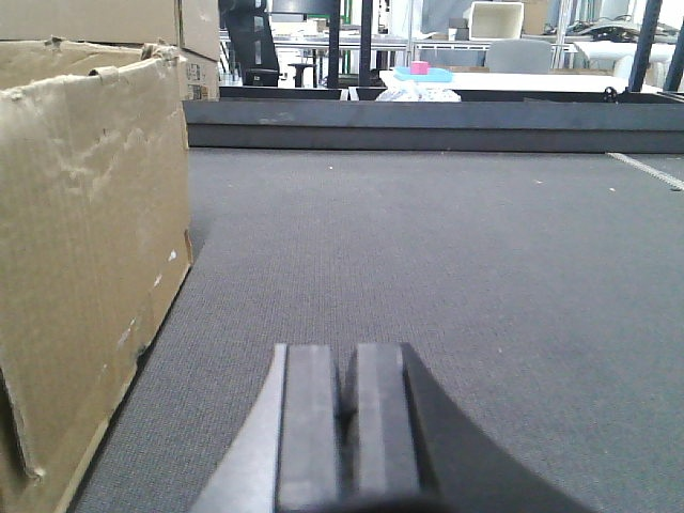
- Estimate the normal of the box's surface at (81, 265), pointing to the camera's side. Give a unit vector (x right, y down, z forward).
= x=1.00, y=0.03, z=0.05
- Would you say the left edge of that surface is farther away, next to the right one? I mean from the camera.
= Nope
